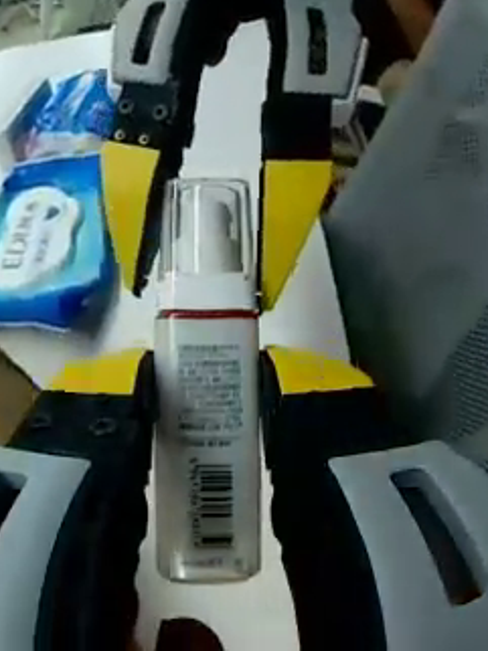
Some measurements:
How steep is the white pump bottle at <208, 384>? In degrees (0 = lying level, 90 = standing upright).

18°

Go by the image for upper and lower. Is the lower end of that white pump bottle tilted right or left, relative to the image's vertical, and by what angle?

1° right

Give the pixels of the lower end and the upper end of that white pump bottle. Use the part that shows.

<211, 583> and <205, 178>

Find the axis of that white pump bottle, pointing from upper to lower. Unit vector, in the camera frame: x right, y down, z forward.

x=0.04, y=0.98, z=-0.19

